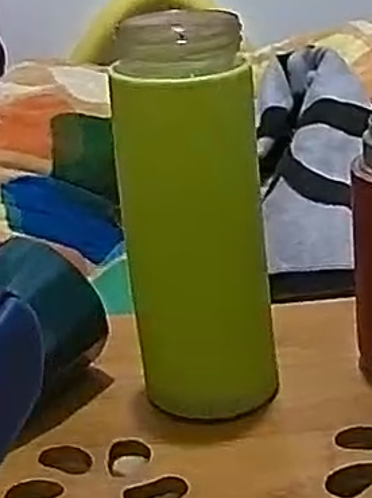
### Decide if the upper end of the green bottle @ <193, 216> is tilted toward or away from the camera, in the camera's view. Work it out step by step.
Ends: upper <174, 11>; lower <221, 419>
Axis, lower to upper (right, down, forward): (-0.11, -0.91, -0.40)
Result: Toward the camera.

